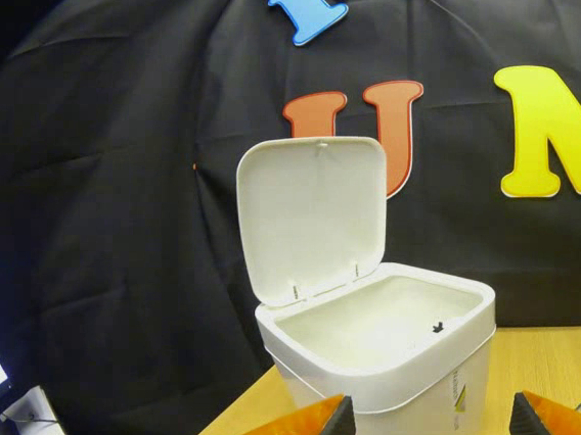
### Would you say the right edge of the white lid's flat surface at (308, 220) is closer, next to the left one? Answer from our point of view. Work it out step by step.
Normal (right, down, forward): (0.49, 0.15, -0.86)
Result: no

